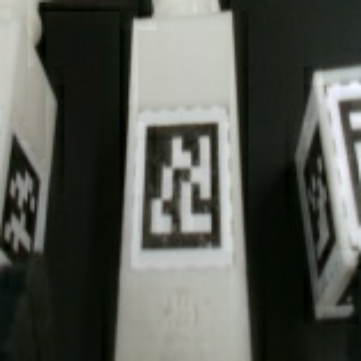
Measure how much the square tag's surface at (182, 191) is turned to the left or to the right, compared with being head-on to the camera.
5° to the left
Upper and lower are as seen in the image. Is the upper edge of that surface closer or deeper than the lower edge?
deeper
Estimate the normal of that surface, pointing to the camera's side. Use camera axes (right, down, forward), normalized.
x=-0.08, y=-0.42, z=-0.90
